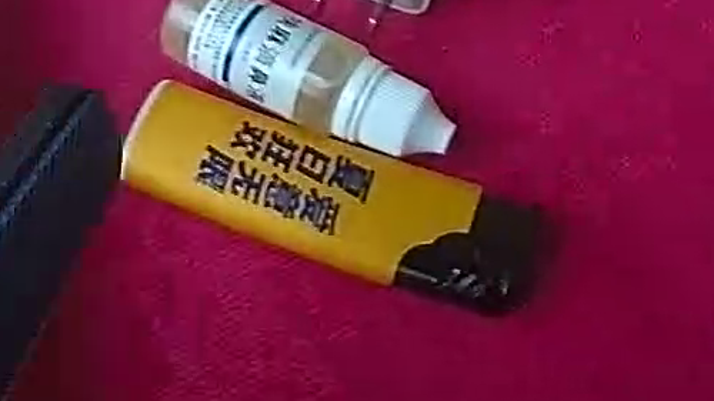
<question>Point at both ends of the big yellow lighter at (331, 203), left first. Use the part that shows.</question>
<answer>(130, 129) and (538, 263)</answer>
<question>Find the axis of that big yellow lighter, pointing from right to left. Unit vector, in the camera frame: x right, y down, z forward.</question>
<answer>[-0.95, -0.30, 0.12]</answer>
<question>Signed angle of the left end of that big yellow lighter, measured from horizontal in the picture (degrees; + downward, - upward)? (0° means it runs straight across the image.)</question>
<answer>-18</answer>
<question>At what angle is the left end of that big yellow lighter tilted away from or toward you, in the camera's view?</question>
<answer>9° away from me</answer>
